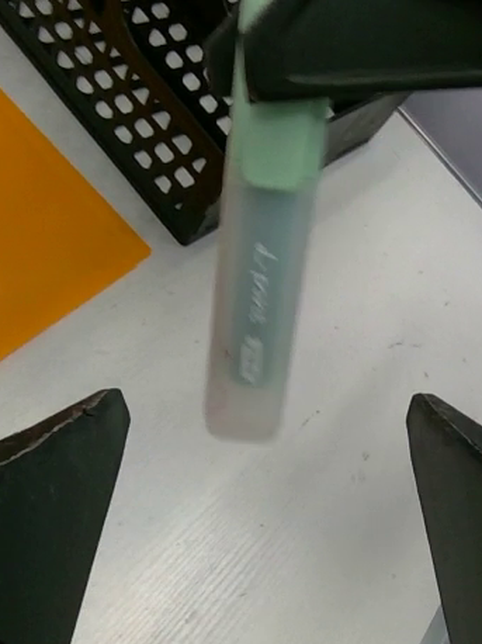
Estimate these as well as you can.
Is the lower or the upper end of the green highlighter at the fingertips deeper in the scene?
the lower end
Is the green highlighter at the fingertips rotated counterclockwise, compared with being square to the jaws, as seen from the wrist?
nope
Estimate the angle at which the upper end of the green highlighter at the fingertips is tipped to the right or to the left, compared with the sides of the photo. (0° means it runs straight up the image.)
7 degrees to the right
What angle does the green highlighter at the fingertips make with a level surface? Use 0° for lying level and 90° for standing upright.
46 degrees
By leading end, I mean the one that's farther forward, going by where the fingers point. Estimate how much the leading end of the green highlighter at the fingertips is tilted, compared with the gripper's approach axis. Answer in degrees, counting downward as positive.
-63
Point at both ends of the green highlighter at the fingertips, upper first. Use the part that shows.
<286, 58> and <241, 440>
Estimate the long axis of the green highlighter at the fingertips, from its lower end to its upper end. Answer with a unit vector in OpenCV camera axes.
(0.10, -0.92, -0.38)
